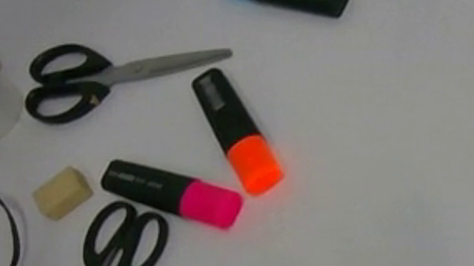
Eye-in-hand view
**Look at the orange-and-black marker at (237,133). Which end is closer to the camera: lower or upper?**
The lower end

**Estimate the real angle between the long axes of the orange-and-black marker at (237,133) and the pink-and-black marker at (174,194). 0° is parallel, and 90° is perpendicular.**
37 degrees

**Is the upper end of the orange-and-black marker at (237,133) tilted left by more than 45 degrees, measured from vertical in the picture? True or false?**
False

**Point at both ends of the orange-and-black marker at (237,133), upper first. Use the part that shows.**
(202,73) and (269,189)

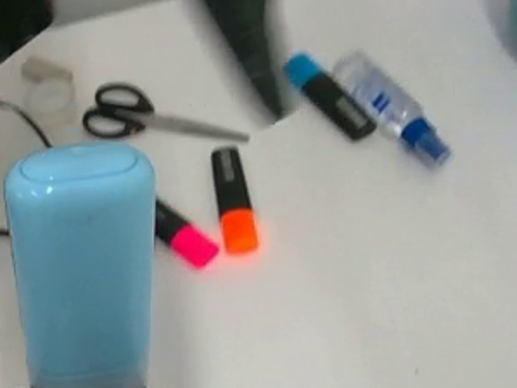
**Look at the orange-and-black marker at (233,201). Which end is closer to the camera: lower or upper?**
The lower end

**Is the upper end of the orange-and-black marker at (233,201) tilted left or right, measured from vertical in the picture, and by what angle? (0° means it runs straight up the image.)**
11 degrees left

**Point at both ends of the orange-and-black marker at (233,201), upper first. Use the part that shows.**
(223,147) and (243,253)

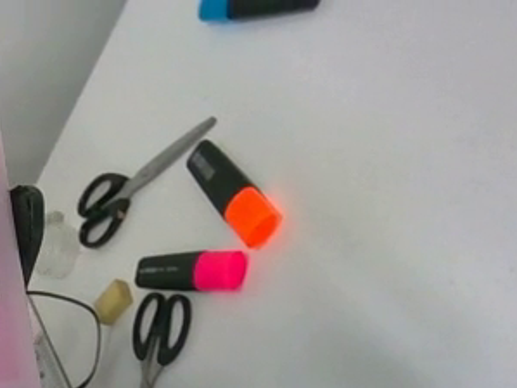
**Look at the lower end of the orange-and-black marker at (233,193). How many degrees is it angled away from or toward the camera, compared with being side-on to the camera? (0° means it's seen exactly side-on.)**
48 degrees toward the camera

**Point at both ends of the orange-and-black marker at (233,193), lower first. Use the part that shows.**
(272,238) and (195,148)

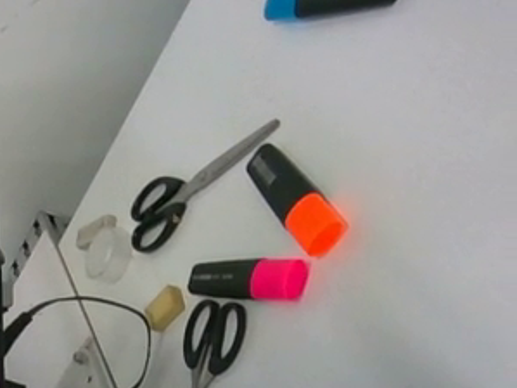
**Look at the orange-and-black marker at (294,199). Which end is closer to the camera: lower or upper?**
The lower end

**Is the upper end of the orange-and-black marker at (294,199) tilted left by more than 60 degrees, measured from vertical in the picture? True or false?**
False

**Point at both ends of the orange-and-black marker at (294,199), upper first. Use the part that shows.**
(255,150) and (333,248)

